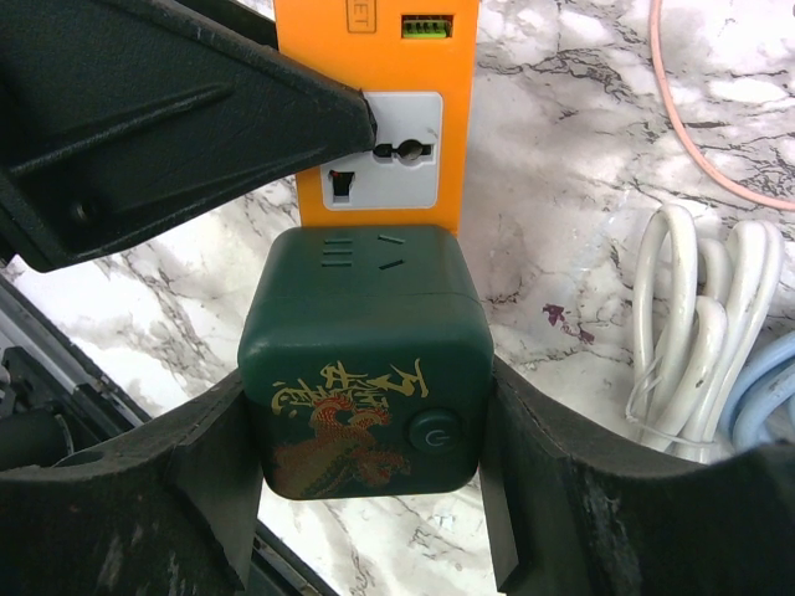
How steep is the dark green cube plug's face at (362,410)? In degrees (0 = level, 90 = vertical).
39°
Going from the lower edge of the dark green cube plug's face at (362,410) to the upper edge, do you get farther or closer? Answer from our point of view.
closer
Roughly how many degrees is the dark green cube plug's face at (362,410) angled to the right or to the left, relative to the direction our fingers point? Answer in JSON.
{"direction": "right", "degrees": 4}
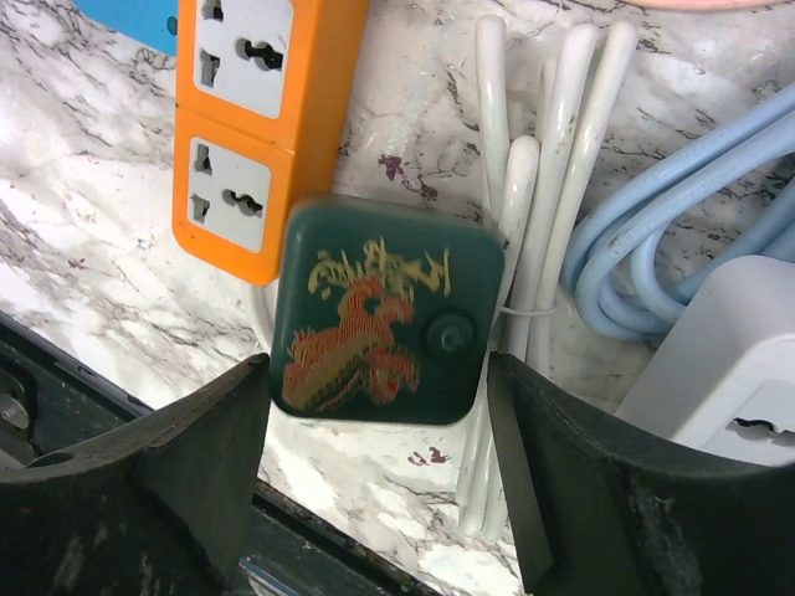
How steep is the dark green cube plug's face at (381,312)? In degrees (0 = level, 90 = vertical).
32°
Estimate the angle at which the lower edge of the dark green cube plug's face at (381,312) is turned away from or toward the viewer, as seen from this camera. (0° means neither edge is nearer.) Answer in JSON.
{"direction": "away", "degrees": 18}
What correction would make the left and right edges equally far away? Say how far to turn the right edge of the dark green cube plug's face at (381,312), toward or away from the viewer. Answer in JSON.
{"turn": "toward", "degrees": 8}
